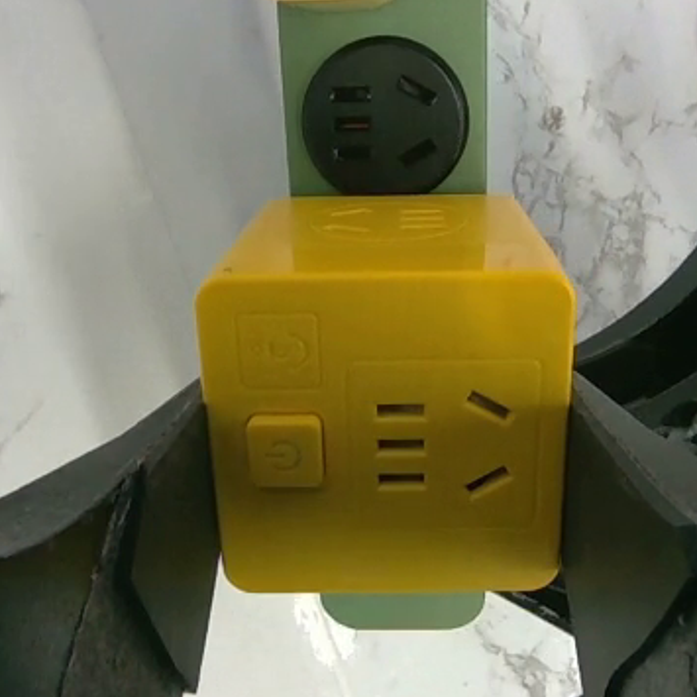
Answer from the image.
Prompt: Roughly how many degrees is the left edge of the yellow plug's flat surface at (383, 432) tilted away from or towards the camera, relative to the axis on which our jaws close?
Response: 1° towards the camera

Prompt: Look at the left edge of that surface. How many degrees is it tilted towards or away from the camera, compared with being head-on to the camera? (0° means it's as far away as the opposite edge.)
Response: 0°

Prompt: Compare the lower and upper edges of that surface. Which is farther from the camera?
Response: the lower edge

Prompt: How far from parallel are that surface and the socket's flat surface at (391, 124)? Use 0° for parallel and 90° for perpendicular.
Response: 6°

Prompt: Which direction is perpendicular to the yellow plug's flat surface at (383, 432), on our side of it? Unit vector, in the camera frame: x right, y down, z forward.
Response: (-0.05, 0.29, -0.96)

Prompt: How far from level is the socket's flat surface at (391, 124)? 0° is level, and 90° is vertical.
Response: 34°

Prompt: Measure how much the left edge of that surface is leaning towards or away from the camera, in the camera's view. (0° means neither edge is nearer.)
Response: 1° away from the camera

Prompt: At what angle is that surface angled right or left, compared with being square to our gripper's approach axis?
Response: 1° left

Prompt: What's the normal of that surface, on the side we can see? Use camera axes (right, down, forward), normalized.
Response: (-0.08, 0.39, -0.92)

